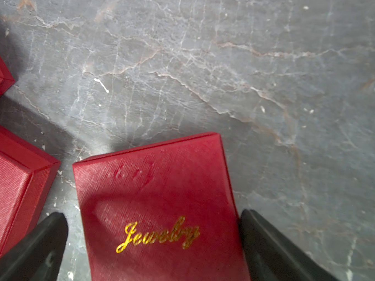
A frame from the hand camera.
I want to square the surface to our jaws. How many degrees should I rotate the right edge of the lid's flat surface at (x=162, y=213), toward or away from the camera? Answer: turn it 7° away from the camera
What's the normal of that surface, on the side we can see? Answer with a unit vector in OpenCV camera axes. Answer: x=0.05, y=0.06, z=-1.00
